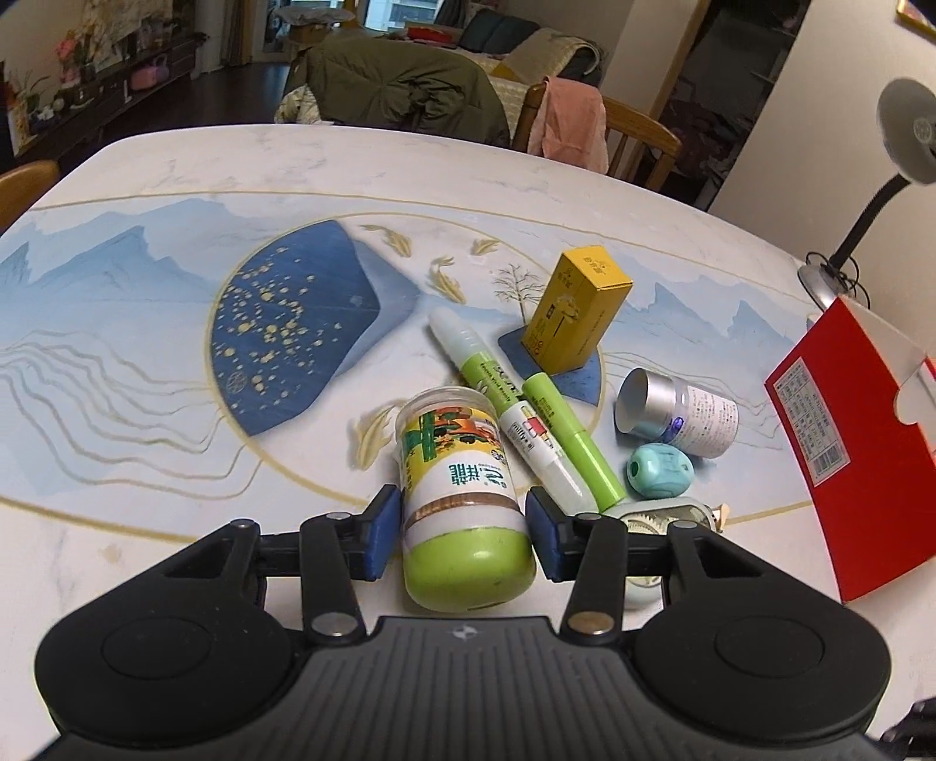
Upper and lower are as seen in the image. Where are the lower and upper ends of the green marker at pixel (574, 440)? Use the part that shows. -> (616, 503) and (531, 376)
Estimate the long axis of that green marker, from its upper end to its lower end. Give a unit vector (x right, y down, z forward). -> [0.46, 0.75, -0.48]
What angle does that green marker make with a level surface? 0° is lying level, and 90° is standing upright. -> 0 degrees.
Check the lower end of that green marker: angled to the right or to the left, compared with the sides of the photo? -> Right.
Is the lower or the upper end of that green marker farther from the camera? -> Upper.
